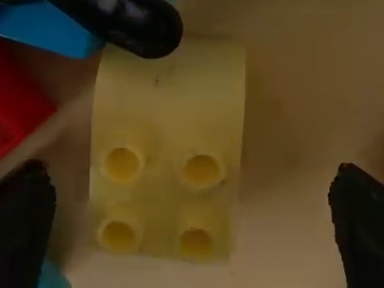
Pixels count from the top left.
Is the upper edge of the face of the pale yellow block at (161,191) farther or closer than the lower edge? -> closer
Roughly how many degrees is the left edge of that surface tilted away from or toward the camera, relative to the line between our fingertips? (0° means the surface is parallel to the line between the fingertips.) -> 4° away
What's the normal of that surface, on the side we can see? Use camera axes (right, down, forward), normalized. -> [-0.06, 0.33, -0.94]
